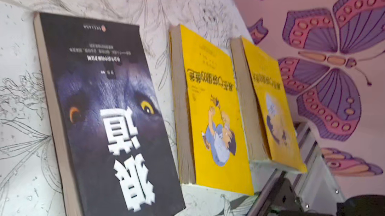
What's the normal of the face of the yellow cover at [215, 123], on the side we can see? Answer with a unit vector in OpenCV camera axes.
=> [0.86, -0.23, -0.46]
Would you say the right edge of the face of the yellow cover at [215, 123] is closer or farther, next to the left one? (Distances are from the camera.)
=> Farther
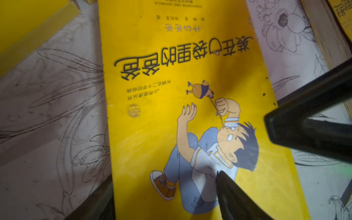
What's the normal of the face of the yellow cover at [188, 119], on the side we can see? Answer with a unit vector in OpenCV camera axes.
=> [0.24, -0.13, -0.96]
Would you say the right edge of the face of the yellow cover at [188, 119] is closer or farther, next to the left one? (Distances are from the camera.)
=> Farther
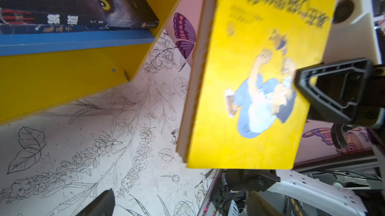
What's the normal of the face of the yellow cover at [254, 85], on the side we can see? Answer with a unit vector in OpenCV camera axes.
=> [0.37, 0.09, -0.93]
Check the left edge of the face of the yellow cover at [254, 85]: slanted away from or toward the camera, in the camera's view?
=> Toward the camera
